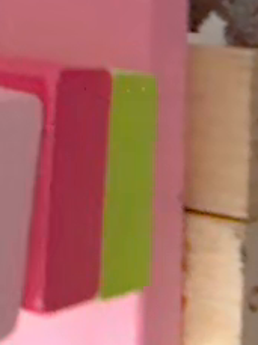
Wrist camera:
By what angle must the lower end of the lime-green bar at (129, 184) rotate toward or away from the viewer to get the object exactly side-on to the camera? Turn it toward the viewer by 9 degrees
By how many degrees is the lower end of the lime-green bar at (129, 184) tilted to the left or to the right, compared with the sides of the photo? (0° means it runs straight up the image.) Left by 2 degrees
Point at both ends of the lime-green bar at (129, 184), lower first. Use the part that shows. (125, 301) and (134, 71)
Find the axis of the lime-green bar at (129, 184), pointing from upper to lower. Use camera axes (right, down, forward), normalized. (-0.06, 0.99, 0.14)
